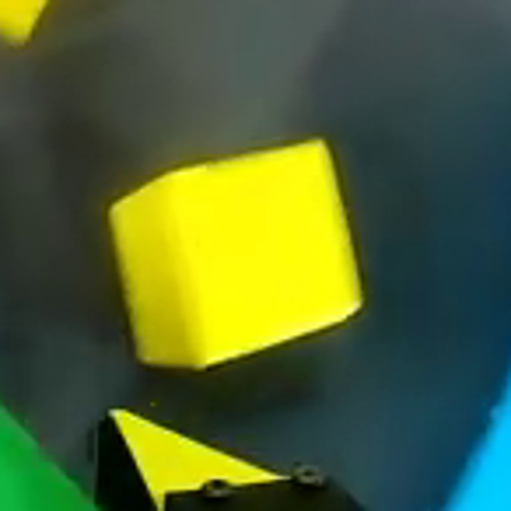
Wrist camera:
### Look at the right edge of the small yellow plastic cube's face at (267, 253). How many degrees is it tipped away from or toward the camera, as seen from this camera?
away from the camera by 27°

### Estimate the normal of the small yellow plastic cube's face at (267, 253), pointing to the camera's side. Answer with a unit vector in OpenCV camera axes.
x=0.43, y=-0.07, z=-0.90

